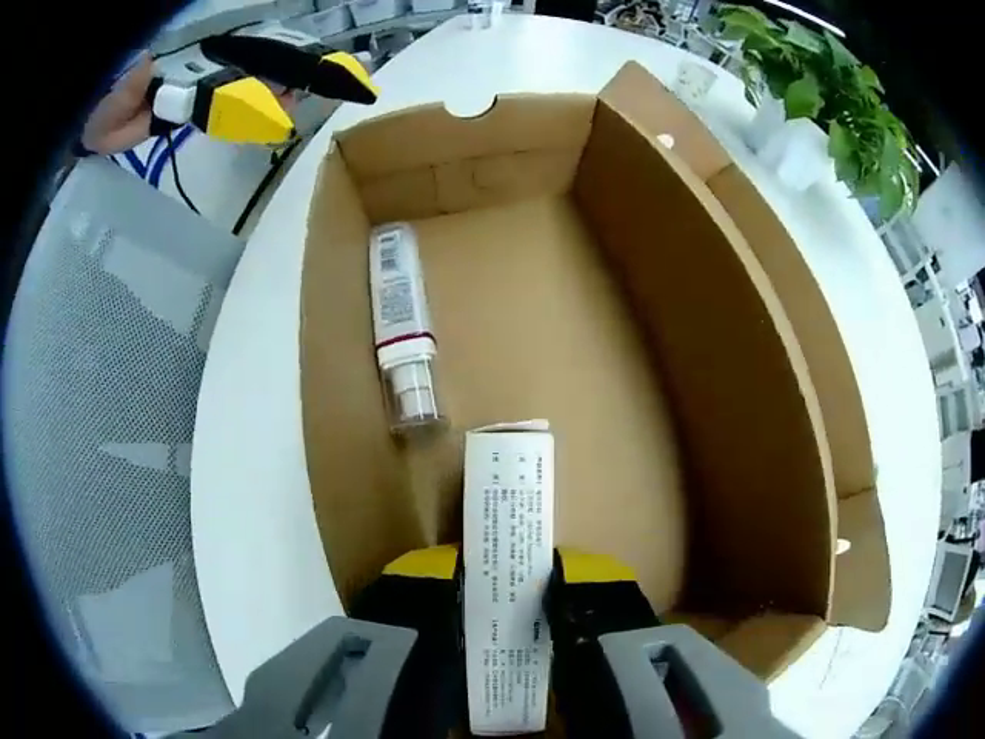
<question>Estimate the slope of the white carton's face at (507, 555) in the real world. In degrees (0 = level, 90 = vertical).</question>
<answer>0°</answer>
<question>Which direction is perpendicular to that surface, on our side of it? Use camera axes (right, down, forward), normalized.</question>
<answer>[-0.02, -0.32, -0.95]</answer>
